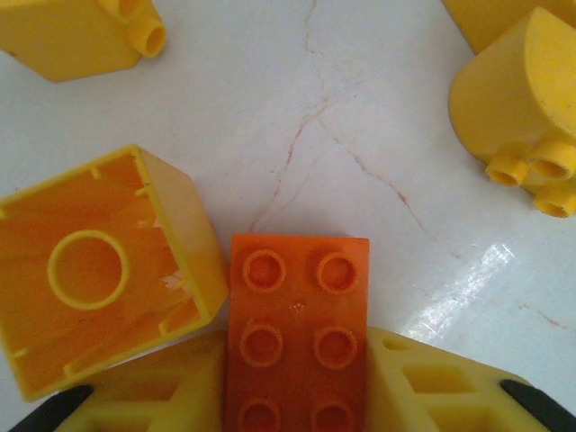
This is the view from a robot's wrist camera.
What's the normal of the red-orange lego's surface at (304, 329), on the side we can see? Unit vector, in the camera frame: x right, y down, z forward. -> [0.02, -0.07, -1.00]
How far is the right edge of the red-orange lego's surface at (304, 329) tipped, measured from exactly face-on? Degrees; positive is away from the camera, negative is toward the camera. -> 4
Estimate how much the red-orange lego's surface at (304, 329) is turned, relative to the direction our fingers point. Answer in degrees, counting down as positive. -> -30
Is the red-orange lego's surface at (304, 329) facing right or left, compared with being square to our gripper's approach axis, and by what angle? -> right by 3°
